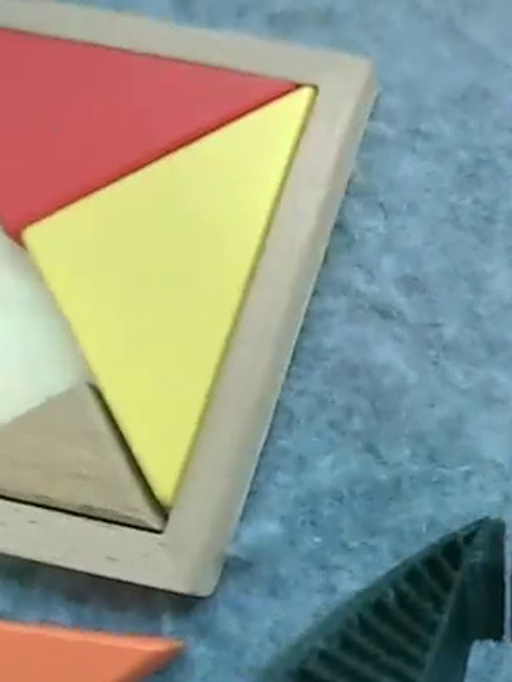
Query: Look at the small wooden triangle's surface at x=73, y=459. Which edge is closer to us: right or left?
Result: The right edge
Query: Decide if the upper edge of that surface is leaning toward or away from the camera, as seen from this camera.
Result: Away from the camera
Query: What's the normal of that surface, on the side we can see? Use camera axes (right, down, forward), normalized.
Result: (-0.36, -0.34, -0.87)
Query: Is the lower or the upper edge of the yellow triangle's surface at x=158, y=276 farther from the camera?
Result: The upper edge
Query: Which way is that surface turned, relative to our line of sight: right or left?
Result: Left
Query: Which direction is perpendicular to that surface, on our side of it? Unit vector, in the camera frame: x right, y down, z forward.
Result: (-0.34, -0.36, -0.87)
